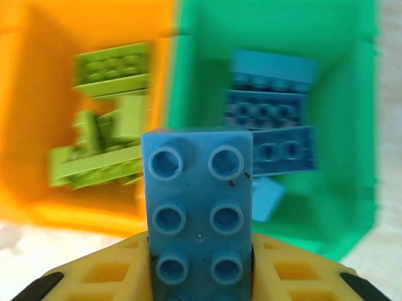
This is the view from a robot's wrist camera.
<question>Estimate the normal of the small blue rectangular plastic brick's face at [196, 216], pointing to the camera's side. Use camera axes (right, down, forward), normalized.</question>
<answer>x=-0.04, y=0.13, z=-0.99</answer>
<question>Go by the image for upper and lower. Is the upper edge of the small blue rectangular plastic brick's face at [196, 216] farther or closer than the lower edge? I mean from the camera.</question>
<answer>closer</answer>
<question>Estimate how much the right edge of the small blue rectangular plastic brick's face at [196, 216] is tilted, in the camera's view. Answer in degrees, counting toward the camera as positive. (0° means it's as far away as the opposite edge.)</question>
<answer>3</answer>
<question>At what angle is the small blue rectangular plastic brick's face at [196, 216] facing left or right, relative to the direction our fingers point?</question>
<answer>2° left</answer>
